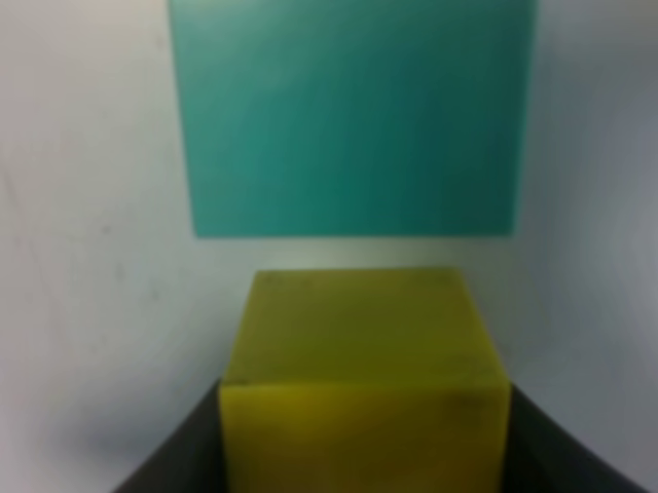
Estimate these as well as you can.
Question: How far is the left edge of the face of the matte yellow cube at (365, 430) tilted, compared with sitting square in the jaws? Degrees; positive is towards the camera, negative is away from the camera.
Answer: -3

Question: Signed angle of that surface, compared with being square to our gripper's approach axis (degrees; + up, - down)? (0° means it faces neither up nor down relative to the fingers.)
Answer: 5

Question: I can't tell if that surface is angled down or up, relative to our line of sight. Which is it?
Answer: Down.

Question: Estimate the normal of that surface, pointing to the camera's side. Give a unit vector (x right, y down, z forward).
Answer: [-0.02, 0.30, -0.95]

